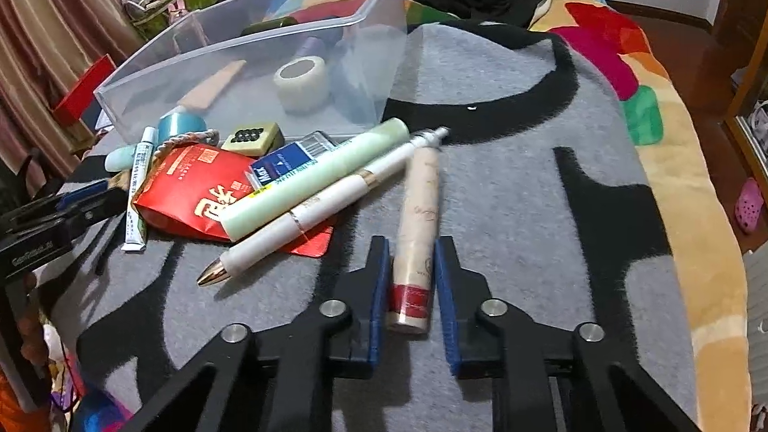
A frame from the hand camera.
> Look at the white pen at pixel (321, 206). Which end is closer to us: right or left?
the left end
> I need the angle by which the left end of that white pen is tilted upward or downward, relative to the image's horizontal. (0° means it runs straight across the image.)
downward by 33°
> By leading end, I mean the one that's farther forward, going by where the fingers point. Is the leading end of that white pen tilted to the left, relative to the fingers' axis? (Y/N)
N
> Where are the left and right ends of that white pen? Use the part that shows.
(199, 286) and (446, 126)
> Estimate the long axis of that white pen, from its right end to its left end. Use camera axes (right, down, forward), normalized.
[-0.77, 0.55, -0.32]
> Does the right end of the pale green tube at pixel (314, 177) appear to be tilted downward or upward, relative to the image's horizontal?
upward
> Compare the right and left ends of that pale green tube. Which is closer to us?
the left end
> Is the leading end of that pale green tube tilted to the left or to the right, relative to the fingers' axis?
to the right
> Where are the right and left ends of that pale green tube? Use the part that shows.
(406, 126) and (224, 229)
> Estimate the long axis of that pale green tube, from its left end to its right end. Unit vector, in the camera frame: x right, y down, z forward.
[0.75, -0.52, 0.40]
